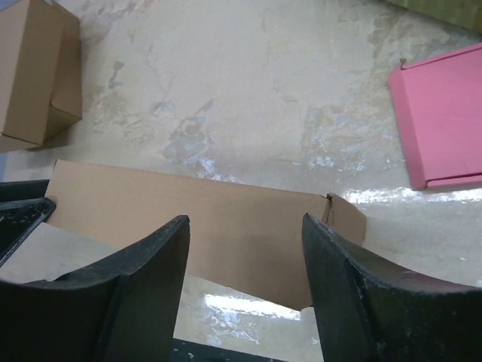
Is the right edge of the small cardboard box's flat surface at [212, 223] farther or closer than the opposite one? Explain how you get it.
Normal (right, down, forward): (-0.47, -0.26, -0.85)
Result: Closer.
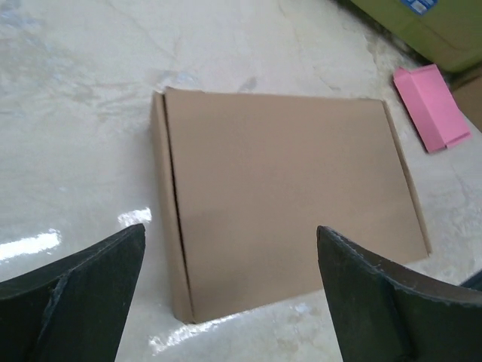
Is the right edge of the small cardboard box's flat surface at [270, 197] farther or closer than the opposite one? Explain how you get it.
Normal (right, down, forward): (0.37, -0.25, -0.89)
Result: Farther.
